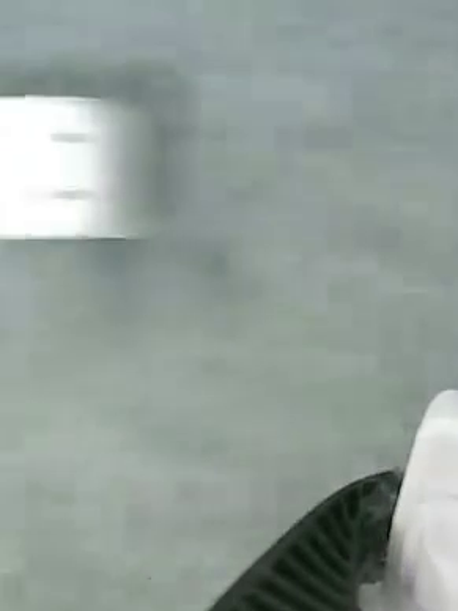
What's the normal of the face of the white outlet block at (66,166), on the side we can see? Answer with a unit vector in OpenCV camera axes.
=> (-0.33, 0.04, -0.94)
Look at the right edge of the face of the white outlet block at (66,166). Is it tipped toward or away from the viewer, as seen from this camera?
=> Toward the viewer.
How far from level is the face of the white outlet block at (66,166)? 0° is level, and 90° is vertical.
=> 3°.
